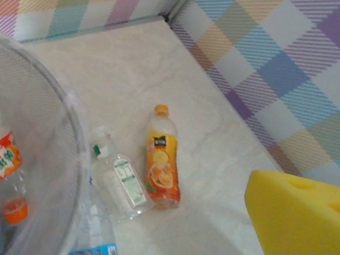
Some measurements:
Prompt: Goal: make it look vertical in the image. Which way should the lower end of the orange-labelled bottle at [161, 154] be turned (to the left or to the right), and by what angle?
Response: Turn it 2° left

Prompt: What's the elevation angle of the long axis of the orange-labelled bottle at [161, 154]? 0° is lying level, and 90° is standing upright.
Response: 5°

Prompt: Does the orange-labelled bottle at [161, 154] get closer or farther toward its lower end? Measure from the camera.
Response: Closer

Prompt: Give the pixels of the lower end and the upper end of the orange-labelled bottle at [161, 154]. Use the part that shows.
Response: [163, 207] and [159, 105]

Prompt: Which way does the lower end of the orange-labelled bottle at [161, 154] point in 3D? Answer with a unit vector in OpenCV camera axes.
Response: x=0.04, y=0.82, z=-0.57

